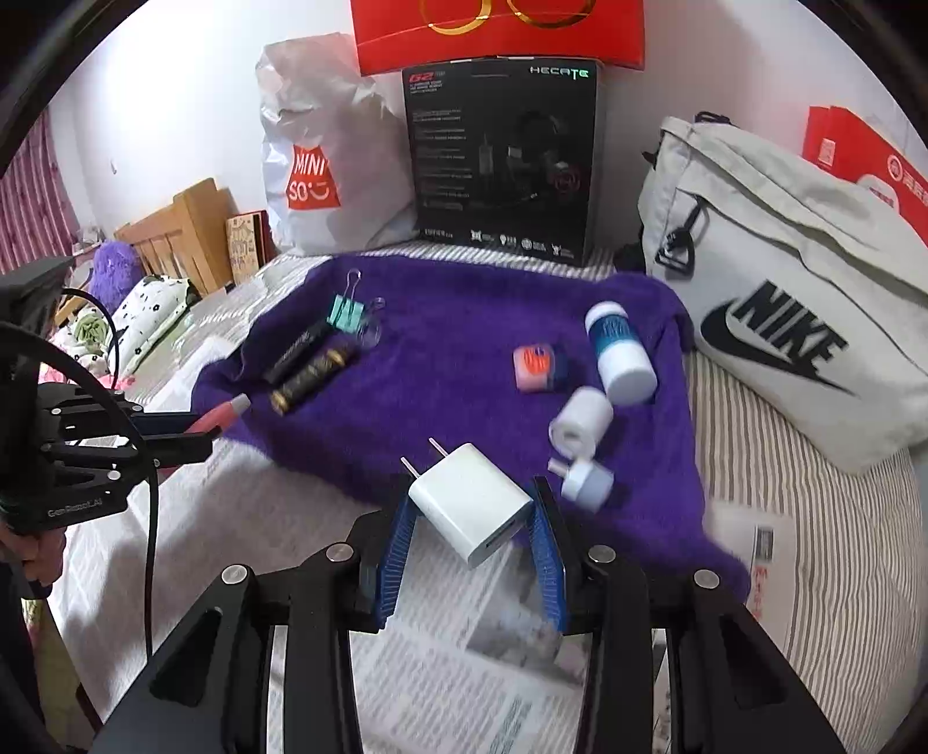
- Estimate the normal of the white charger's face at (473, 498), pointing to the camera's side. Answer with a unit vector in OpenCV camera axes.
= (-0.07, -0.65, -0.76)
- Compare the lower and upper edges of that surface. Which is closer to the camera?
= the lower edge
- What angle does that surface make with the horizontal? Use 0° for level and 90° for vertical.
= 4 degrees
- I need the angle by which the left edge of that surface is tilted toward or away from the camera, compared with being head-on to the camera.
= 3 degrees away from the camera
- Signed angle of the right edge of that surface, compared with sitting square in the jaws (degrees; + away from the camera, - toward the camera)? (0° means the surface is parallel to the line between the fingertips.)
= -3
